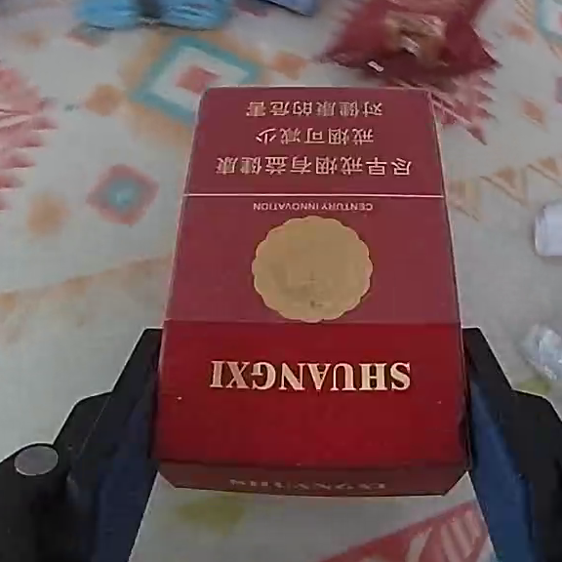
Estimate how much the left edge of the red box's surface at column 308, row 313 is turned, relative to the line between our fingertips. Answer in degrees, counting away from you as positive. 2
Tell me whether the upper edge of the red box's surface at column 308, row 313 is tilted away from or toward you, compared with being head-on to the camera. Away.
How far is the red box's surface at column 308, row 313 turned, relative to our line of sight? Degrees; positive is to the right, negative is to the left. -2
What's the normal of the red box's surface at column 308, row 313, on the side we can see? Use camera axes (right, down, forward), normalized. (-0.06, -0.45, -0.89)
